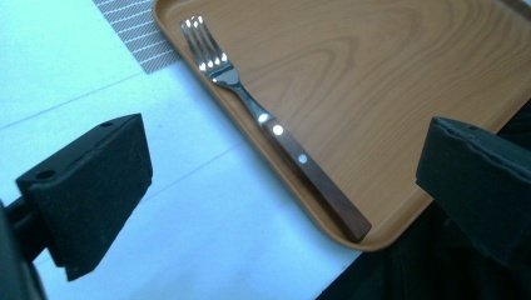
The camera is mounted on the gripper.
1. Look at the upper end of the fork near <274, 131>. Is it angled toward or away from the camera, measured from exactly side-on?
away
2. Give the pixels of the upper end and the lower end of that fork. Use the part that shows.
<180, 23> and <366, 235>
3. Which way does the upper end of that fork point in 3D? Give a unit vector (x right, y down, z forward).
(-0.62, -0.74, 0.26)
